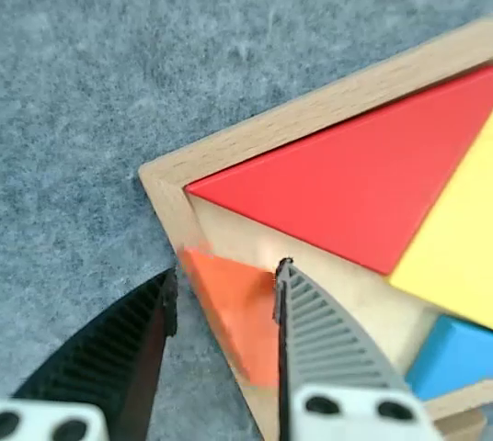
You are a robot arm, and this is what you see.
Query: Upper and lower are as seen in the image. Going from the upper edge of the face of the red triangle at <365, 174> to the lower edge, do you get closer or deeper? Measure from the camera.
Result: Deeper.
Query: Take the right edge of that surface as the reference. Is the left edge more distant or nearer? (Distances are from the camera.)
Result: Nearer.
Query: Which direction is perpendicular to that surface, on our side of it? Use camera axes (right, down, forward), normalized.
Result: [0.10, 0.28, -0.95]
